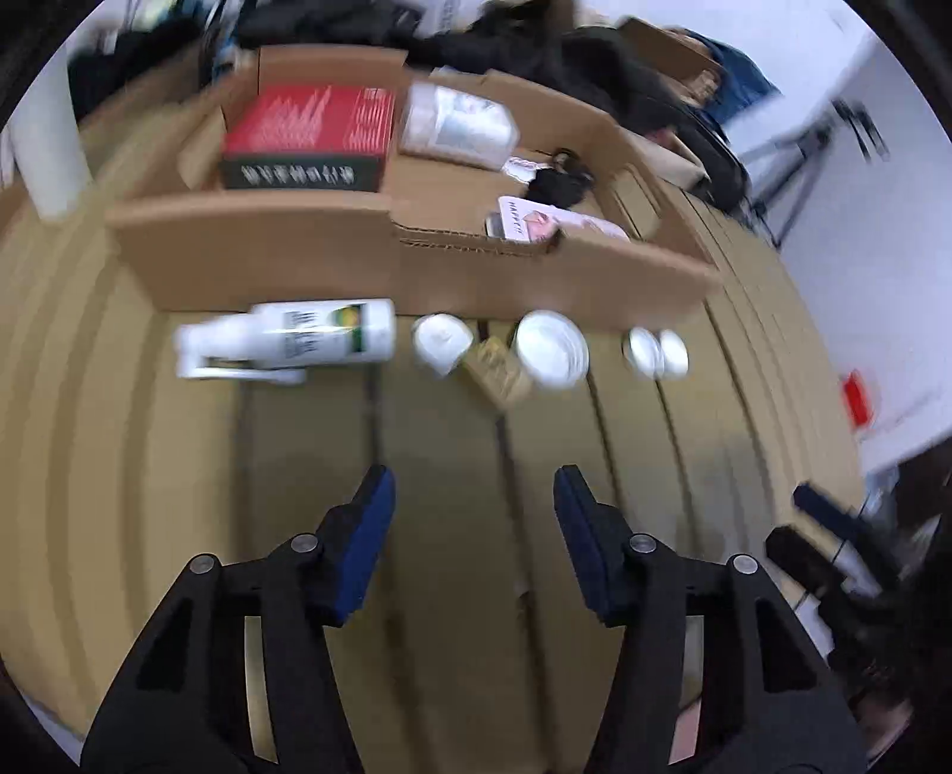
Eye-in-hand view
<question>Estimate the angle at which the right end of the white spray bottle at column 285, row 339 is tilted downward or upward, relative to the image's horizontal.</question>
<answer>up by 7 degrees</answer>
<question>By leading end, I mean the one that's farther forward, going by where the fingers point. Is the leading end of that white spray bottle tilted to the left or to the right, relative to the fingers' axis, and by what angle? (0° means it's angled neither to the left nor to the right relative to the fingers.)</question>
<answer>right by 74 degrees</answer>
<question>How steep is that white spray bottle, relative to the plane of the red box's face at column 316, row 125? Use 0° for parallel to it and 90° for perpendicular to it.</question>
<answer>6 degrees</answer>
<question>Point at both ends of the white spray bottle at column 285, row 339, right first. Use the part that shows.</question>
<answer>column 396, row 327 and column 176, row 356</answer>
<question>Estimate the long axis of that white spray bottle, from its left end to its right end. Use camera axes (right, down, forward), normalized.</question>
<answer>x=0.95, y=-0.12, z=0.28</answer>
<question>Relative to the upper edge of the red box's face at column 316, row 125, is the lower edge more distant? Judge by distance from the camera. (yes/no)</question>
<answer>no</answer>
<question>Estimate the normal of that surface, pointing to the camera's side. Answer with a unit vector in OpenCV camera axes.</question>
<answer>x=0.32, y=-0.36, z=-0.88</answer>
